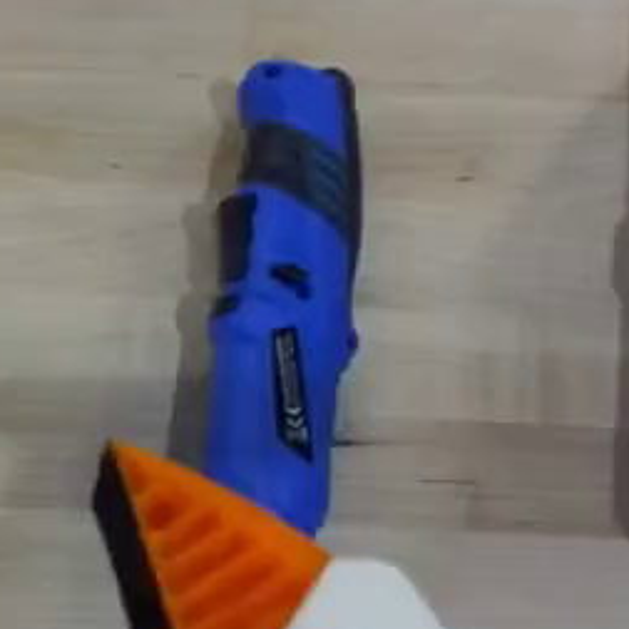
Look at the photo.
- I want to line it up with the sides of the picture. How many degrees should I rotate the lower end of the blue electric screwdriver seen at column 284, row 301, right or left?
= turn it right by 6 deg
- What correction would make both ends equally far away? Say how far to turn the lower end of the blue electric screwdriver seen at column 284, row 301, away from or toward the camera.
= turn it away from the camera by 17 deg
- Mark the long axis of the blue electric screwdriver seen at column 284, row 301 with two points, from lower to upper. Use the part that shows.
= column 260, row 527 and column 310, row 58
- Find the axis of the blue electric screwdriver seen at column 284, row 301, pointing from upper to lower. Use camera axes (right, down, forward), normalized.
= x=-0.07, y=0.96, z=-0.27
